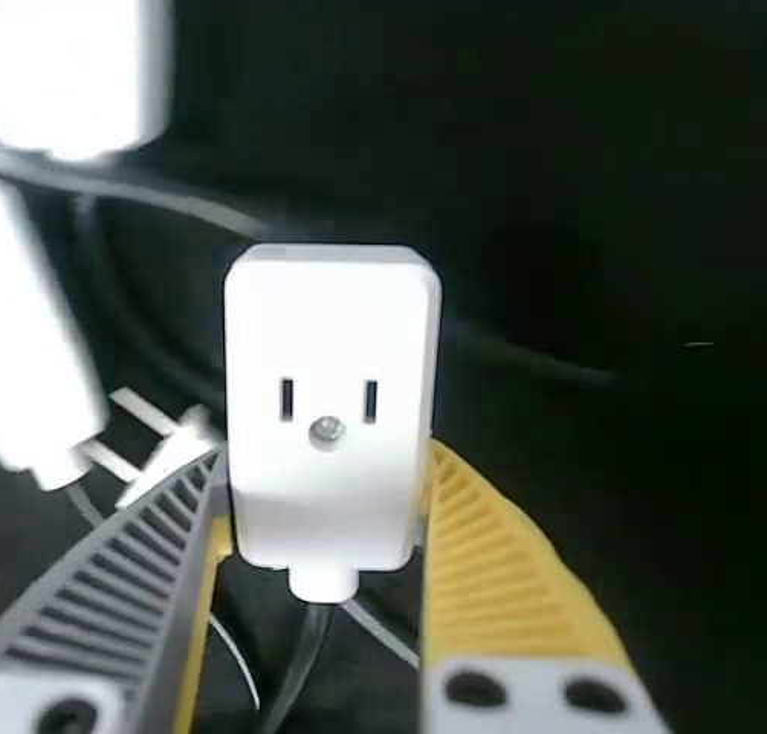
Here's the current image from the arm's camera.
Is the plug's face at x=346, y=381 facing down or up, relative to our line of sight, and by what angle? 20° down
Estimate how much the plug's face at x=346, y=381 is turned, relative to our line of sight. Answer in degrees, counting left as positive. -1
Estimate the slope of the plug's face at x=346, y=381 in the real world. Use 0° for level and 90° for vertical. 8°
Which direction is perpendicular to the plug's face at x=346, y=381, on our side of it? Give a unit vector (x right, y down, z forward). [0.06, 0.32, -0.95]
